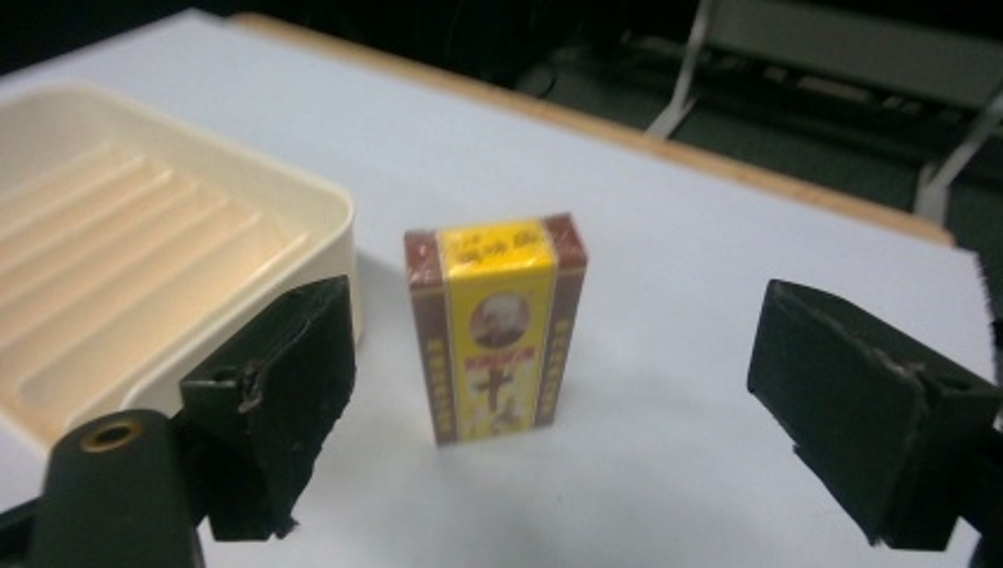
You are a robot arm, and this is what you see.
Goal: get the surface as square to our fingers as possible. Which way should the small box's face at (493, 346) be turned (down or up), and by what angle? turn it up by 31 degrees
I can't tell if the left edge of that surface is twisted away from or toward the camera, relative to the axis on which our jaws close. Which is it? toward the camera
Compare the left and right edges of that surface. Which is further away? the right edge
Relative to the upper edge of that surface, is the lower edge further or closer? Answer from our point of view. further
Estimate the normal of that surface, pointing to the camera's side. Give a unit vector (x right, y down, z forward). x=0.22, y=0.73, z=-0.64
